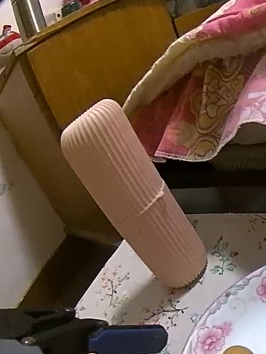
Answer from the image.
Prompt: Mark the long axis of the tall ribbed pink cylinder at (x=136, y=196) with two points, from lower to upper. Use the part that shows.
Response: (x=194, y=281) and (x=87, y=109)

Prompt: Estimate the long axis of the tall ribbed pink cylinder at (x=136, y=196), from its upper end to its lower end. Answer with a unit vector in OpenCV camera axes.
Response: (0.53, 0.79, 0.31)

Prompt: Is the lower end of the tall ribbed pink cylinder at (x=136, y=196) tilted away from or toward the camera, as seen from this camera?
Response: Away

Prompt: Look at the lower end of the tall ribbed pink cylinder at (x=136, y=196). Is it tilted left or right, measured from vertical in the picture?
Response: Right

